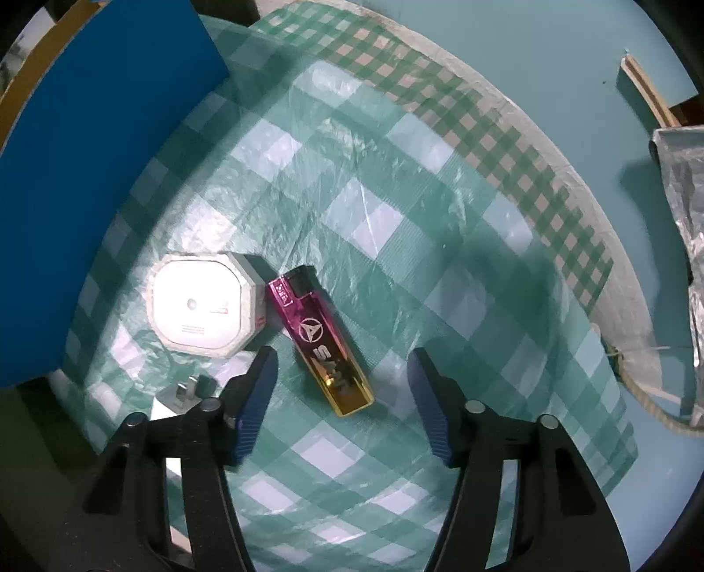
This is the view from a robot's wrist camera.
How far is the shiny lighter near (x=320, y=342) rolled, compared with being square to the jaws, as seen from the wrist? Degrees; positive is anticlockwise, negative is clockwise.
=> 27
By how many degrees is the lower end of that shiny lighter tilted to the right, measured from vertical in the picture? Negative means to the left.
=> 28
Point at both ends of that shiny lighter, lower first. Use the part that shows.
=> (x=358, y=411) and (x=285, y=273)
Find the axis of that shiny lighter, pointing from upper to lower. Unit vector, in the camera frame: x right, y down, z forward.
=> [0.45, 0.89, 0.04]
